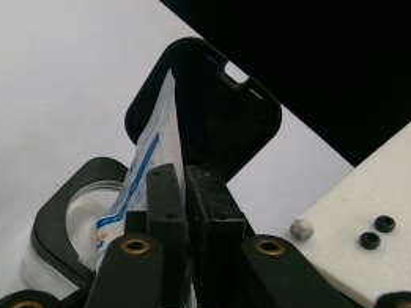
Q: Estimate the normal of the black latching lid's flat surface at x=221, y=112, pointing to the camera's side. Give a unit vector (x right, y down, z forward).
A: x=-0.27, y=0.41, z=-0.87
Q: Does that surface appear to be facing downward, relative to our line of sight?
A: Yep.
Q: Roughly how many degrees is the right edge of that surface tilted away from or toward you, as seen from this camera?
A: Toward by 14°.
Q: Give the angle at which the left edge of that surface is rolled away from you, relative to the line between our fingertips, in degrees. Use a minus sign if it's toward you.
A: 24
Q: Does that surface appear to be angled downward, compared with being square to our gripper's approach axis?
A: Yep.
